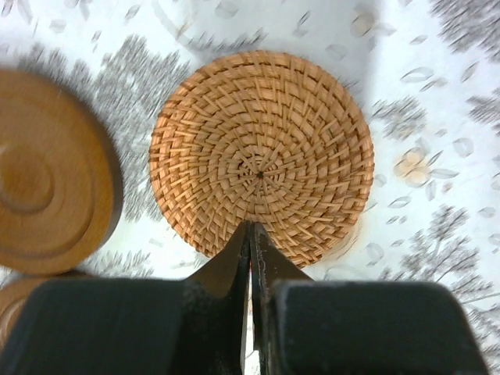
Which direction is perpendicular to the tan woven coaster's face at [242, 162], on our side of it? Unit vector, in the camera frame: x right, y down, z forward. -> x=-0.15, y=0.26, z=-0.96
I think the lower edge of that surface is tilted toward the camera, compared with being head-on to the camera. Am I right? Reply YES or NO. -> NO
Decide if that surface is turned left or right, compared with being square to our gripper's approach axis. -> left
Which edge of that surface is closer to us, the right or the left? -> right
